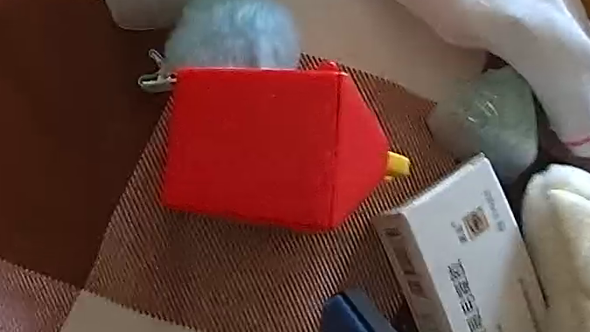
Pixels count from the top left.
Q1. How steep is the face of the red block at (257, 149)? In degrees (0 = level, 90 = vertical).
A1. 9 deg.

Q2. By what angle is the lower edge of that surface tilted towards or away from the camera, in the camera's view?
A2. 6 deg towards.

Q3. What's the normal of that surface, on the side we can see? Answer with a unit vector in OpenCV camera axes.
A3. x=0.03, y=-0.07, z=-1.00

